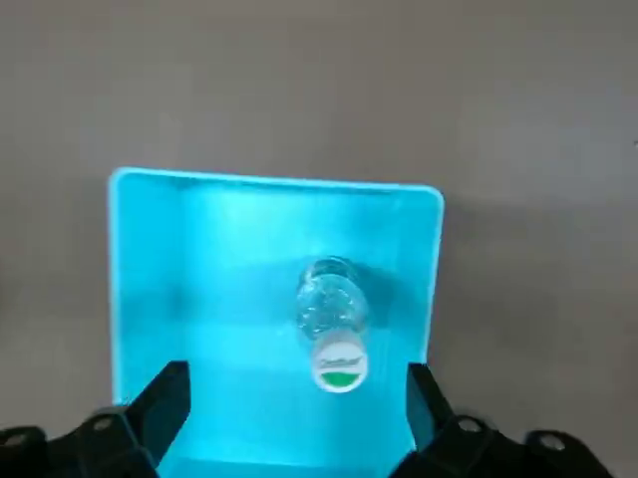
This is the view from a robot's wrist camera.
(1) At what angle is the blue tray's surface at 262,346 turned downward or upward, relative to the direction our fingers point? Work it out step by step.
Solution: Normal (right, down, forward): [-0.01, 0.14, -0.99]
Fingers: [0.02, -0.11, 0.99]
Result: Downward by 1°
